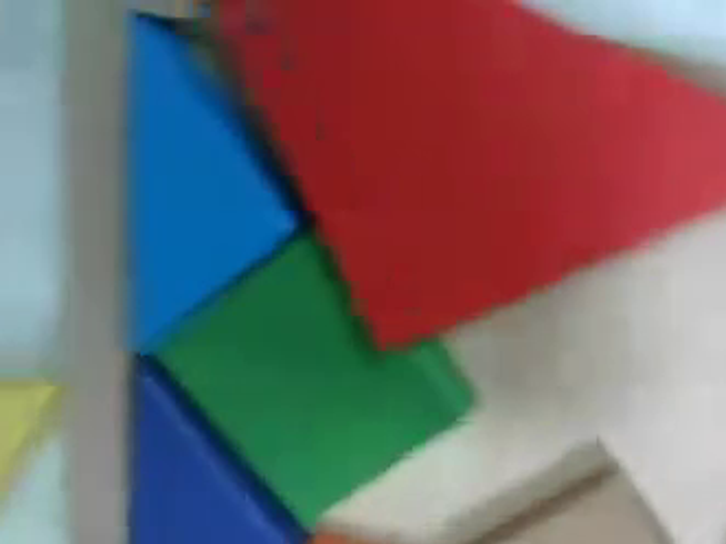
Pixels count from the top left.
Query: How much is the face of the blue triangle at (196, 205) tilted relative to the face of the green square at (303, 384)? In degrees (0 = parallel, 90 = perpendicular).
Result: 1°
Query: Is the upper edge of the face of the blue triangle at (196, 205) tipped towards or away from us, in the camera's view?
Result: towards
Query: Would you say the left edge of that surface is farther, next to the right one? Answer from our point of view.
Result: yes
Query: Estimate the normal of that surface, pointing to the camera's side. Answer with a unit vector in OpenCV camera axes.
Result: (-0.35, 0.18, -0.92)
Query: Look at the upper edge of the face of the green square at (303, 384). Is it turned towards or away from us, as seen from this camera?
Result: towards
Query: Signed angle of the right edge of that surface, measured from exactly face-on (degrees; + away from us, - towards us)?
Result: -25
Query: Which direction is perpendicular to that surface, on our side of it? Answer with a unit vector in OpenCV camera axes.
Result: (-0.36, 0.20, -0.91)
